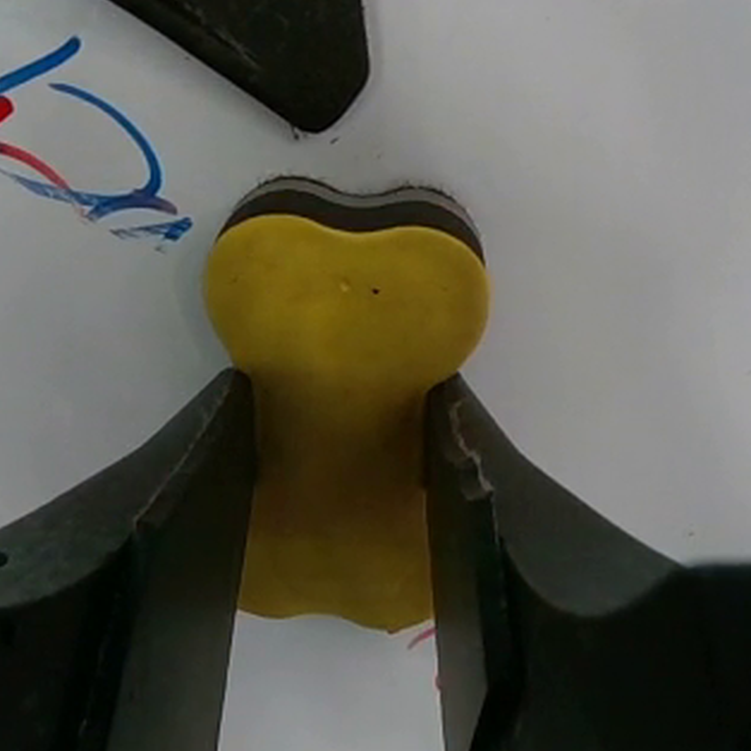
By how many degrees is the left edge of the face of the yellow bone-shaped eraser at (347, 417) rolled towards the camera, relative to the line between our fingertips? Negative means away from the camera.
0
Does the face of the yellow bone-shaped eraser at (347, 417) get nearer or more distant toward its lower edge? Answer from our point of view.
more distant
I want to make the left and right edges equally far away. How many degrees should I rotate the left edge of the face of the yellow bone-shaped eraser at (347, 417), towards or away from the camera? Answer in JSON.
{"turn": "towards", "degrees": 3}
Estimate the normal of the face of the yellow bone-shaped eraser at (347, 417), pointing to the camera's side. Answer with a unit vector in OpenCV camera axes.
[-0.02, 0.45, -0.89]
